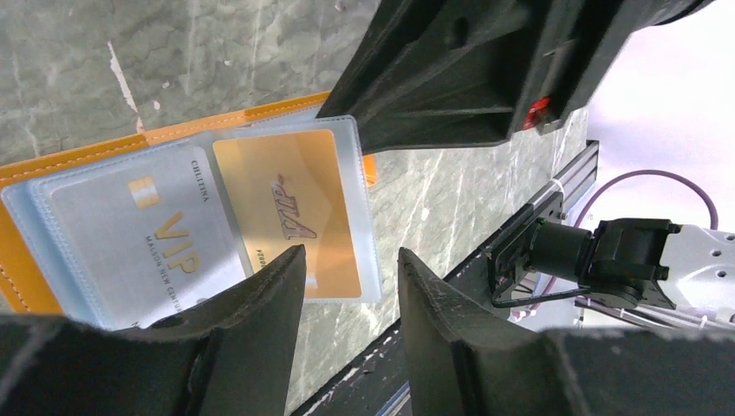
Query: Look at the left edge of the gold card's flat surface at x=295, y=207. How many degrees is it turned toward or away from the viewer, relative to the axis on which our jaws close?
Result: 10° away
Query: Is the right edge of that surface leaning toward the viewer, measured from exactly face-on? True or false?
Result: true
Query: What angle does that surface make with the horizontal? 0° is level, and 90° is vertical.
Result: 57°
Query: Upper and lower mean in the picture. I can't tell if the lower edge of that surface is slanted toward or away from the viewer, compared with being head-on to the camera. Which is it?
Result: away
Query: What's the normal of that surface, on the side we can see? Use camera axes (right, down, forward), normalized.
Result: x=-0.18, y=0.44, z=-0.88
